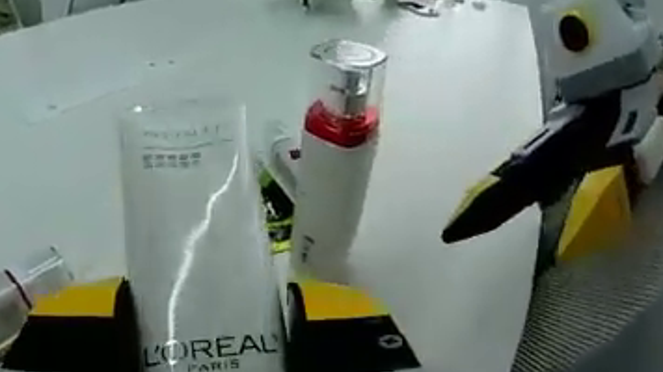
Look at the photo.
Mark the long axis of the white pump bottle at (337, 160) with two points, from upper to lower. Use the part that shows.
(355, 40) and (310, 277)
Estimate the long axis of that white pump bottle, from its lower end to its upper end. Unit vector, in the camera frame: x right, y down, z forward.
[0.16, -0.84, -0.52]
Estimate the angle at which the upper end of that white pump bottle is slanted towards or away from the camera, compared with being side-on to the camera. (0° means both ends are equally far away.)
31 deg towards
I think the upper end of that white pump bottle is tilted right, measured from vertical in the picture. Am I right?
Yes
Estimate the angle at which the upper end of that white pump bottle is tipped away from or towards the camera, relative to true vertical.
5 deg away
